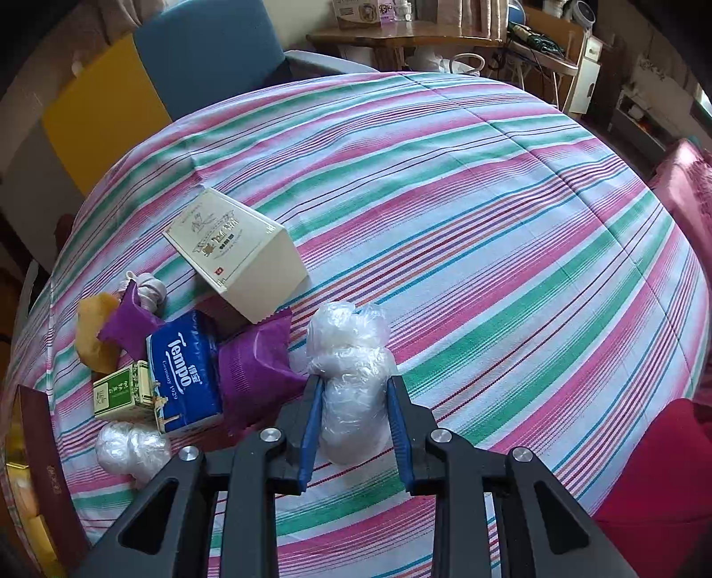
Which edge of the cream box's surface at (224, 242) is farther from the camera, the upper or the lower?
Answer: The upper edge.
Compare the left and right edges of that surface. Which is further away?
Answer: The left edge.
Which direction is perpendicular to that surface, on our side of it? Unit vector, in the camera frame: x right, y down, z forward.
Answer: (-0.12, -0.46, -0.88)
